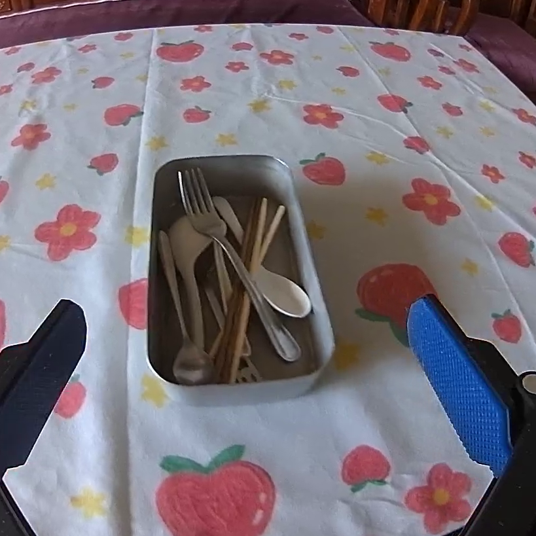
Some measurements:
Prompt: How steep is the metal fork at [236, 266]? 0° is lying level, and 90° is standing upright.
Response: 9 degrees.

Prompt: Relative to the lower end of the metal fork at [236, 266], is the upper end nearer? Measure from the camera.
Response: No.

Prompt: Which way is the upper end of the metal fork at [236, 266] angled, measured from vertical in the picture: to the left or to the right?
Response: To the left.

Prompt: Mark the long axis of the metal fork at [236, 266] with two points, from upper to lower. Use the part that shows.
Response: [178, 171] and [297, 359]

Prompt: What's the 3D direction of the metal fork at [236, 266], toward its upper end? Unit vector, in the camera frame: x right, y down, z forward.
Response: (-0.53, -0.79, 0.30)

